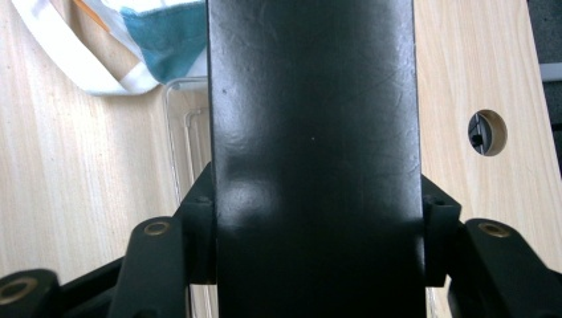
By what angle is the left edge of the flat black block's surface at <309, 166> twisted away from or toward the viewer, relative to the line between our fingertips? 0 deg.
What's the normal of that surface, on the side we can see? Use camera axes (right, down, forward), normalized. x=0.00, y=-0.01, z=-1.00
